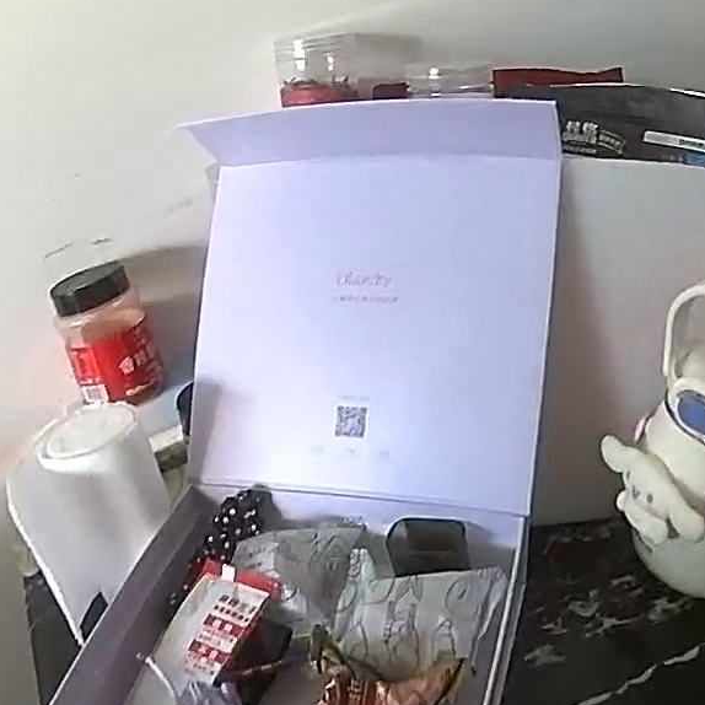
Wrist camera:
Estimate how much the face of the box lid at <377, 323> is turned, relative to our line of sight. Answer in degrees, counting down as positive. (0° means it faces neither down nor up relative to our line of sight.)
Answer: -11
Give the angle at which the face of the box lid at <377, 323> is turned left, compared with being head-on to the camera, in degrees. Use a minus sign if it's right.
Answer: 17
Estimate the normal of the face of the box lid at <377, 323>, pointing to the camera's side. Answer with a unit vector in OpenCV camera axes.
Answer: (-0.31, -0.14, -0.94)
